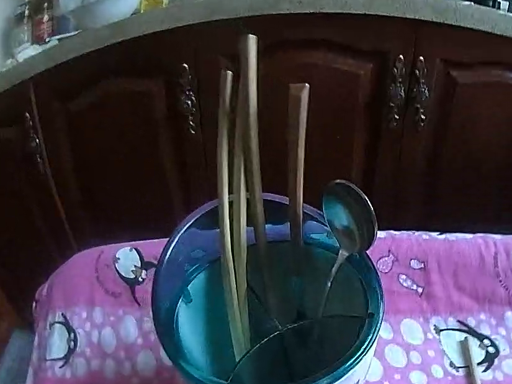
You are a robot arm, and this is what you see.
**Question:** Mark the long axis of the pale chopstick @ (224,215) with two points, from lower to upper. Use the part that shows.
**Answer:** (240,360) and (227,70)

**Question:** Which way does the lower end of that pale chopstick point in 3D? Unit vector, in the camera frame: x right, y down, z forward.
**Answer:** (0.06, 0.99, -0.10)

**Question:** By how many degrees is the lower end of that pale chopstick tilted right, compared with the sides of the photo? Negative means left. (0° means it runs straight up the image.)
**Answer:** 3

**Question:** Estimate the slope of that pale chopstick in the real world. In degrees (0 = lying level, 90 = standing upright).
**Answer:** 56 degrees

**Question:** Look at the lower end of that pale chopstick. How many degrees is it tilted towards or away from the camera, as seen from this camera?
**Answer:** 3 degrees towards the camera

